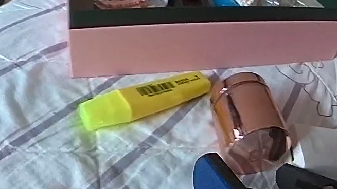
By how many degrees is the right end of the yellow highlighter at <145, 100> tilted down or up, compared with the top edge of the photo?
up by 17 degrees
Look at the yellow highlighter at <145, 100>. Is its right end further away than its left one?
yes
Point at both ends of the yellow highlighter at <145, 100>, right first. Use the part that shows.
<209, 79> and <81, 119>
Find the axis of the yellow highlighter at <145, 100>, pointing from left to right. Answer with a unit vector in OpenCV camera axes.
x=0.82, y=-0.25, z=0.51
